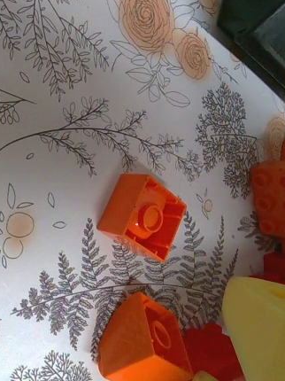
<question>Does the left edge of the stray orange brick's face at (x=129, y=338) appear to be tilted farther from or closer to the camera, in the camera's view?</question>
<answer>Farther.</answer>
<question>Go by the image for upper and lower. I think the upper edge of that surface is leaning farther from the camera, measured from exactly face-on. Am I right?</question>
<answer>Yep.</answer>
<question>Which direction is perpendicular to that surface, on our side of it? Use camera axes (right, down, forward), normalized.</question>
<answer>(-0.60, -0.51, -0.62)</answer>
